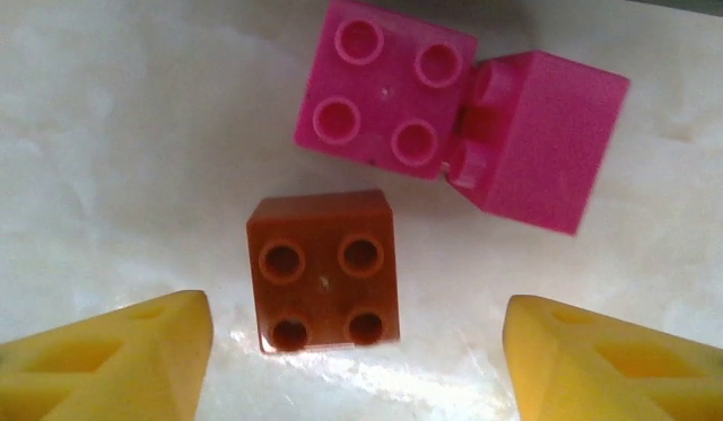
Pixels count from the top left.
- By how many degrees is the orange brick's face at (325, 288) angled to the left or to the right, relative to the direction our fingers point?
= To the right by 4°
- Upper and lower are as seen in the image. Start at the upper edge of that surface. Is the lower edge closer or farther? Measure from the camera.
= Farther
